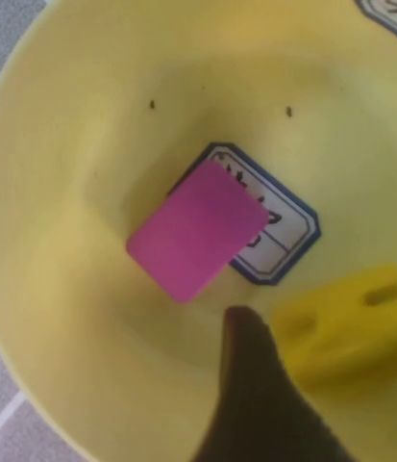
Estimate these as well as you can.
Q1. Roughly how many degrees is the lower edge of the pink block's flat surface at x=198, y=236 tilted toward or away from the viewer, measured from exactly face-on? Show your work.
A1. Normal (right, down, forward): x=0.02, y=0.06, z=-1.00
Result: Away from the viewer by 4 degrees

